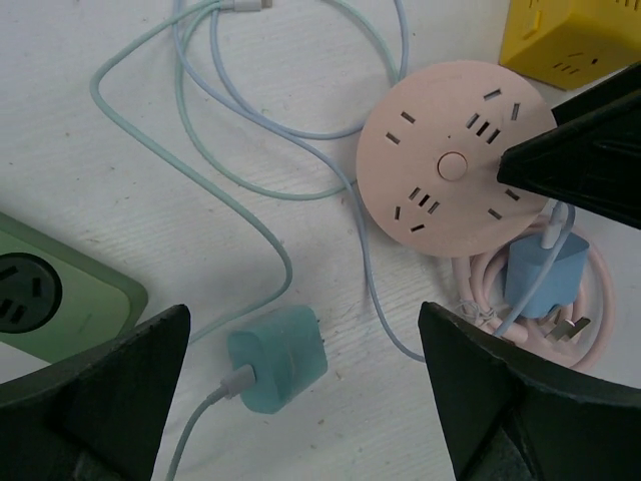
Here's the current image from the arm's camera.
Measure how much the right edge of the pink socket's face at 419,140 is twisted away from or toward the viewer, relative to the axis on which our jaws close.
19 degrees toward the viewer.
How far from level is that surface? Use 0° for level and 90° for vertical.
33 degrees.
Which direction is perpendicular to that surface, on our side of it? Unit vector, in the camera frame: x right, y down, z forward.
[-0.33, 0.23, -0.92]
